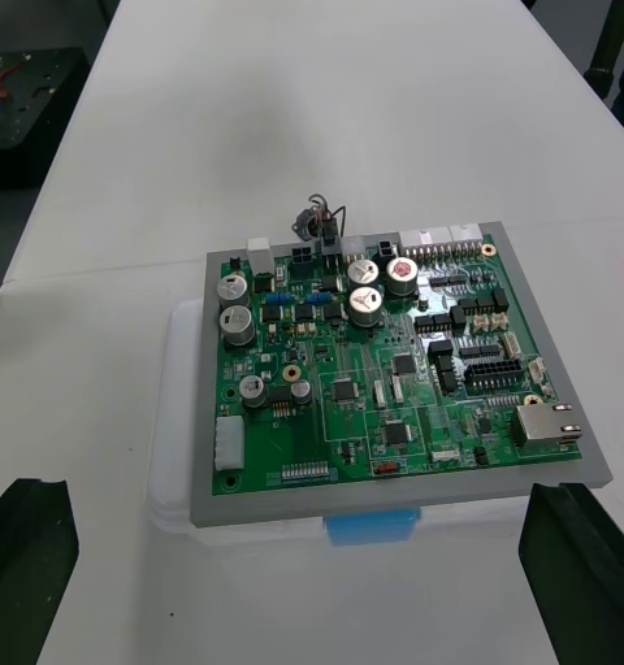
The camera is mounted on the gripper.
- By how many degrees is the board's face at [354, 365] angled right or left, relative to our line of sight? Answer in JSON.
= {"direction": "left", "degrees": 1}
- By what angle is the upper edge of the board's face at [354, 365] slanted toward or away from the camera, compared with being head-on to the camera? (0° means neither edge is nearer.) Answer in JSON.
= {"direction": "away", "degrees": 27}
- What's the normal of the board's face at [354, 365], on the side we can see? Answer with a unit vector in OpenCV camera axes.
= [-0.08, -0.50, -0.86]
